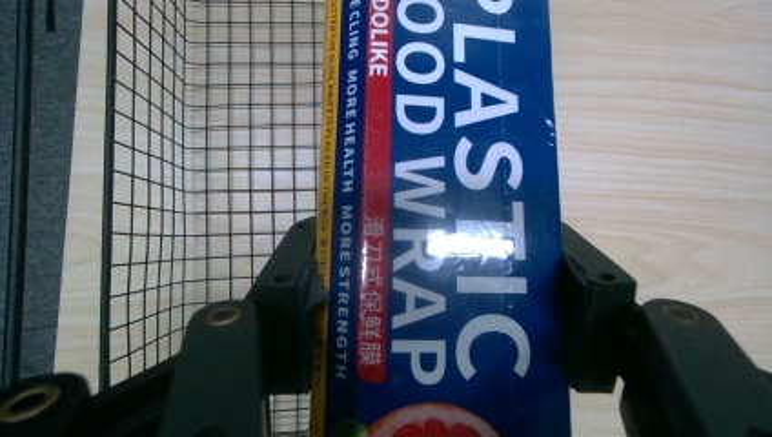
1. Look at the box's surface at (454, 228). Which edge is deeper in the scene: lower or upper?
Upper.
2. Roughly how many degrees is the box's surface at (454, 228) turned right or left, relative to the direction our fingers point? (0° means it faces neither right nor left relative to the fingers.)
8 degrees right.
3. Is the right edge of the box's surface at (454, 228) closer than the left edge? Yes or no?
No.
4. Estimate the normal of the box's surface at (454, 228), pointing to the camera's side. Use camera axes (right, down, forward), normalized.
x=0.12, y=-0.18, z=-0.98
